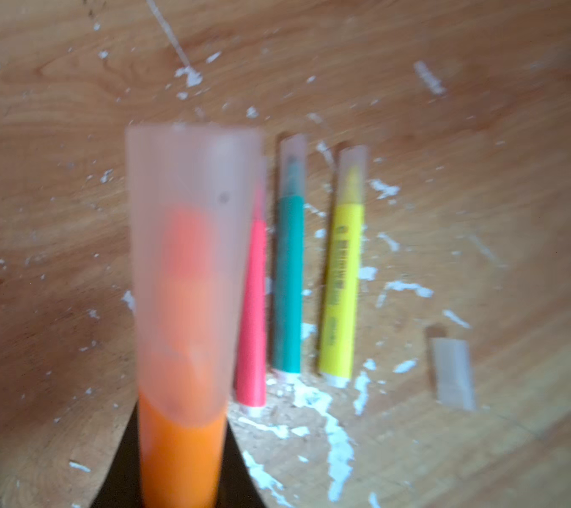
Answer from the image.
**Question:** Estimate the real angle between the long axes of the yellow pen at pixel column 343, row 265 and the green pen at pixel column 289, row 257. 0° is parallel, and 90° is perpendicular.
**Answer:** 6 degrees

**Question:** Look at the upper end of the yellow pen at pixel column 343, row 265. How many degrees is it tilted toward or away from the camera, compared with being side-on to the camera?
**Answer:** away by 12 degrees

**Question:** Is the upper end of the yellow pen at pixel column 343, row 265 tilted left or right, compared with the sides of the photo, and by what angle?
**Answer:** right by 5 degrees

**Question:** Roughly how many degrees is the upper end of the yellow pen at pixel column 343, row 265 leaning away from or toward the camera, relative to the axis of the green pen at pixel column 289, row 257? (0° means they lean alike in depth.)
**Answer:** away by 4 degrees

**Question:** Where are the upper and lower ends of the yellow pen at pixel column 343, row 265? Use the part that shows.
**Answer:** column 353, row 146 and column 333, row 386

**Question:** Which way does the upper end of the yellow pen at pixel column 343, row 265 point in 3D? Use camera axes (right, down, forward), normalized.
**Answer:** x=0.12, y=-0.97, z=0.21

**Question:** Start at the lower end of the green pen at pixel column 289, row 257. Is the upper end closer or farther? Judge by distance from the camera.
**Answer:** farther

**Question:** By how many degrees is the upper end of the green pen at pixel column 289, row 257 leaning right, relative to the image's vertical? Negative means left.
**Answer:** 1

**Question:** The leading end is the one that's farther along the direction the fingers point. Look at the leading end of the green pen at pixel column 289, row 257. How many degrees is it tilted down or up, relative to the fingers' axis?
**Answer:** up by 54 degrees

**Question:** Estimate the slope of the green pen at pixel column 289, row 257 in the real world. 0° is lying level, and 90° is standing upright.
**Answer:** 1 degree

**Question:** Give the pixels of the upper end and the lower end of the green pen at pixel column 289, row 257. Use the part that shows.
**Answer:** column 292, row 135 and column 286, row 382

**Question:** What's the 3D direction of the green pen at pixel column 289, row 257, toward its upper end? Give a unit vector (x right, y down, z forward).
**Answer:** x=0.03, y=-0.99, z=0.16

